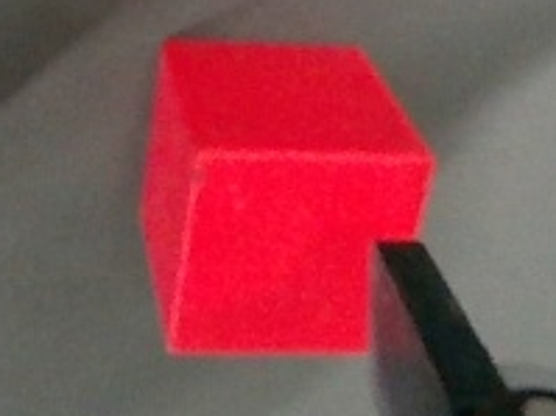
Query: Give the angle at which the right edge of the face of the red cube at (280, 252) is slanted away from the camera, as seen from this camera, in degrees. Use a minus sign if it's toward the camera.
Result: 14
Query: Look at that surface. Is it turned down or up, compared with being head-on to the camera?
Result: Down.
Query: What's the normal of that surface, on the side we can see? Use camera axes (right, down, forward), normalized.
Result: (0.20, 0.53, -0.83)
